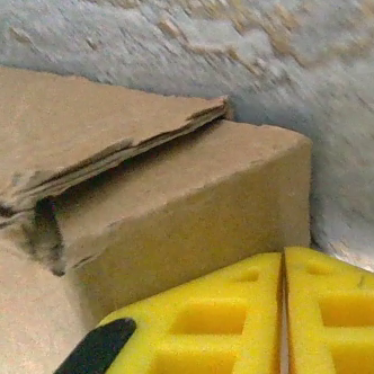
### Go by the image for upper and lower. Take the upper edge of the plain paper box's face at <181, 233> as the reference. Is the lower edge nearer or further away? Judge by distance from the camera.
further away

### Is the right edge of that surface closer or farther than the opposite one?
farther

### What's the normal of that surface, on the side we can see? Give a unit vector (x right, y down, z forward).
x=0.50, y=0.39, z=-0.77

